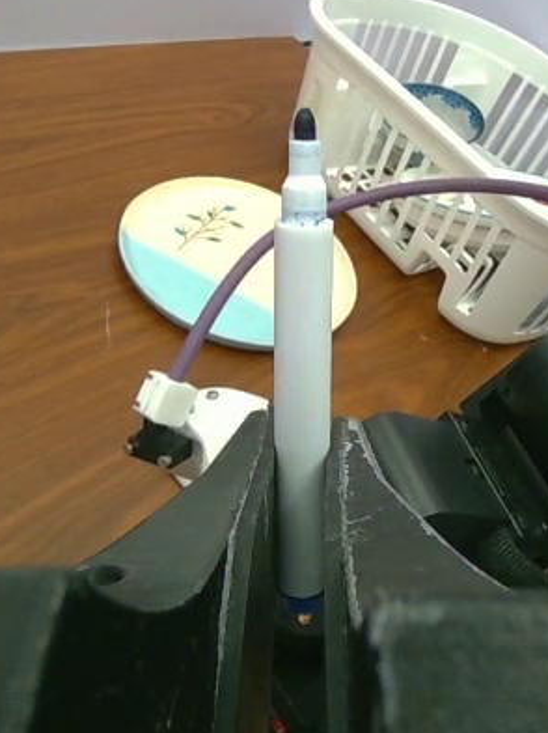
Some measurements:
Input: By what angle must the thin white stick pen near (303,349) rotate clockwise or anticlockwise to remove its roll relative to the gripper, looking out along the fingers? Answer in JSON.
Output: {"turn": "anticlockwise", "degrees": 2}
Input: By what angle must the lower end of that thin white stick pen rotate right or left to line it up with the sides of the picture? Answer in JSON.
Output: {"turn": "right", "degrees": 1}
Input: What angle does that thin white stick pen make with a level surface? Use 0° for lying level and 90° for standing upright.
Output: 58°
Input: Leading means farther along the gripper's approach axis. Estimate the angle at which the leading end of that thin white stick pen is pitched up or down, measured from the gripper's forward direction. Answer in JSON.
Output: {"direction": "up", "degrees": 58}
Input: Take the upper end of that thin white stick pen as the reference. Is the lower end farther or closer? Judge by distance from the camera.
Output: farther
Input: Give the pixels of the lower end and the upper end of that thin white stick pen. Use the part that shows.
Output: (299,597) and (307,109)
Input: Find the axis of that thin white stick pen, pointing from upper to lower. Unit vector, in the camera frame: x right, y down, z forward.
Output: (0.00, 0.94, 0.35)
